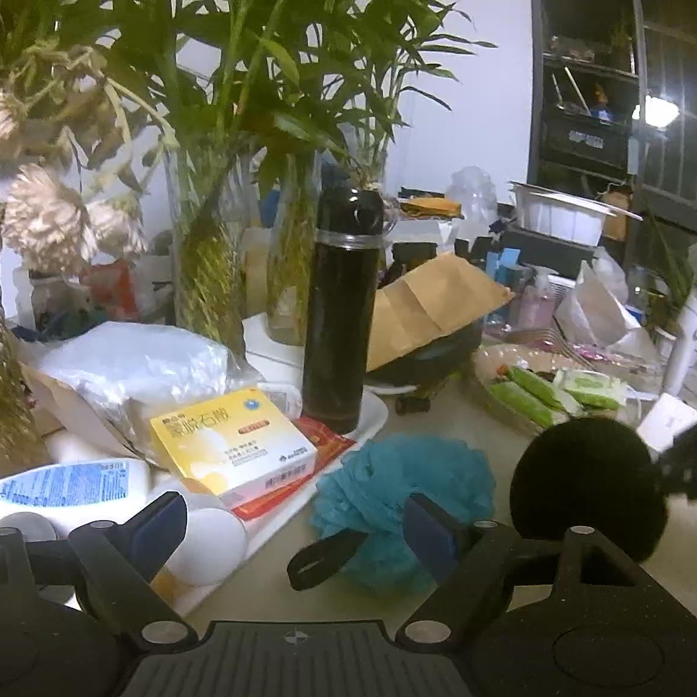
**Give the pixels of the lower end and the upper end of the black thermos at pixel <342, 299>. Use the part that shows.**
<325, 433> and <357, 167>

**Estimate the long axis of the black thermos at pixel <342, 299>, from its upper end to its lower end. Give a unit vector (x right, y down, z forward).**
x=-0.13, y=0.93, z=0.34

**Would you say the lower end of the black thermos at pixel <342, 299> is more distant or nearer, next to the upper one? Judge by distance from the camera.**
more distant

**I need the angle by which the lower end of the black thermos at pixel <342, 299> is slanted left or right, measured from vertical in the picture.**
7° left

